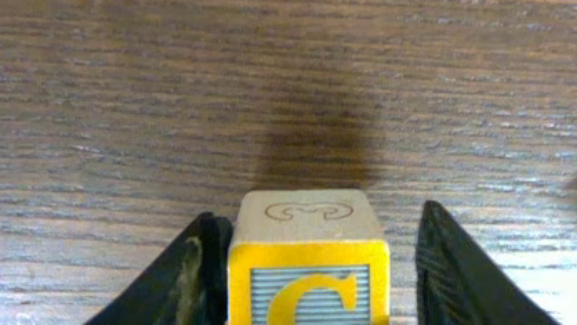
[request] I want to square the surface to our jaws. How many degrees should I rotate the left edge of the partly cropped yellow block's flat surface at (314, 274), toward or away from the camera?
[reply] Turn it 2 degrees away from the camera.
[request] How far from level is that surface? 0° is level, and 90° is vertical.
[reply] 3 degrees.
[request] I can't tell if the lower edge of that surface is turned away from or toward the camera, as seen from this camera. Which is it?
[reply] Away from the camera.
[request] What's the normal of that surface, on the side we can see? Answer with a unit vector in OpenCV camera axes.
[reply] [-0.01, 0.30, -0.95]
